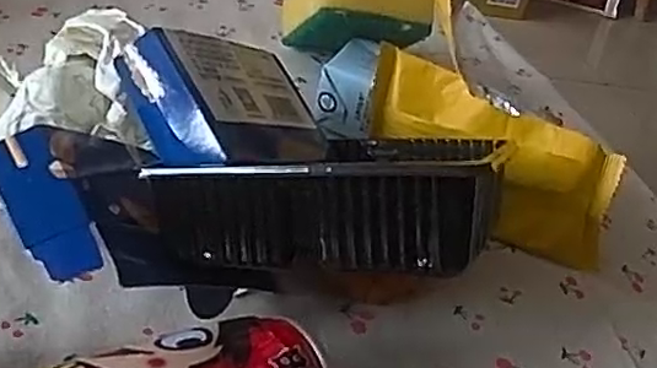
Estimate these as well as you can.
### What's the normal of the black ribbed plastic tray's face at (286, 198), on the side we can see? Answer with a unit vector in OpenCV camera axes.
(-0.26, 0.33, -0.91)

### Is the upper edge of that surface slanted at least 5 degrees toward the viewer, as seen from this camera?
yes

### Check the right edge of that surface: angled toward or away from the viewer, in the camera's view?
toward

